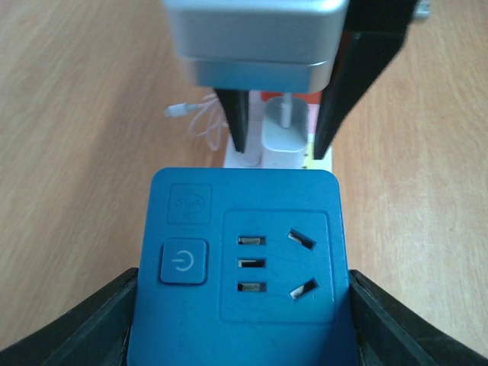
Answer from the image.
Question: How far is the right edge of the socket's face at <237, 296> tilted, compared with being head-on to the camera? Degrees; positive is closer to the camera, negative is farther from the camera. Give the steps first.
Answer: Normal (right, down, forward): x=-0.02, y=-0.35, z=-0.94
Result: 2

